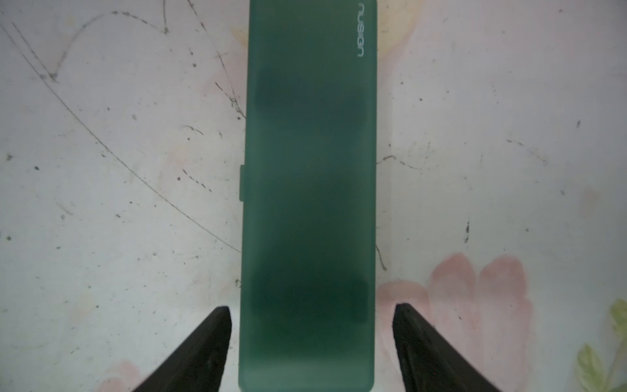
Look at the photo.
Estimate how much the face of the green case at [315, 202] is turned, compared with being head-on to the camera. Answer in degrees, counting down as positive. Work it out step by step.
Normal (right, down, forward): x=0.05, y=-0.02, z=-1.00
Result: 0
